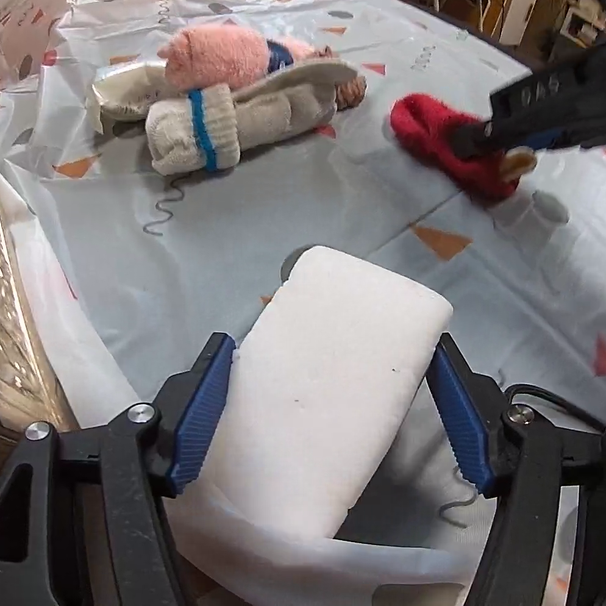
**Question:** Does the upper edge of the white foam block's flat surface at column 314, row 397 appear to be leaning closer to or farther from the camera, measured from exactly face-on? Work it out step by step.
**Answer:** Normal (right, down, forward): [-0.05, -0.51, -0.86]
Result: Farther from the camera.

